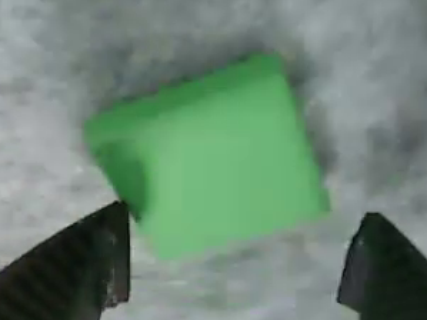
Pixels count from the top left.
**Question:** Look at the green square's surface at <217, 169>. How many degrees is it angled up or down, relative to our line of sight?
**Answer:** down by 37°

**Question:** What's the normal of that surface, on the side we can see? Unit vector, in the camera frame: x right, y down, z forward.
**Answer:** [0.01, 0.59, -0.80]

